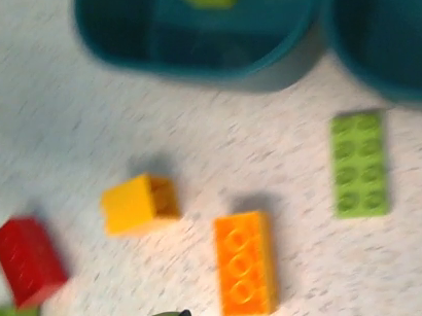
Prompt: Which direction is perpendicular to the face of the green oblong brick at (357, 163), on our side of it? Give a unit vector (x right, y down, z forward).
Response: (-0.49, -0.17, -0.85)

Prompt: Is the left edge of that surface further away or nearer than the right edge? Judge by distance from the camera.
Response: further away

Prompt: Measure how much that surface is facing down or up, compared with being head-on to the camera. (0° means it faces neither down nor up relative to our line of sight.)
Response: up by 9 degrees

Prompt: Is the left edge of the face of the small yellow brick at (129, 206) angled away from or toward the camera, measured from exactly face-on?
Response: away

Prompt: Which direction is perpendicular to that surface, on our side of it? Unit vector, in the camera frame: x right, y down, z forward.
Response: (-0.49, -0.17, -0.85)

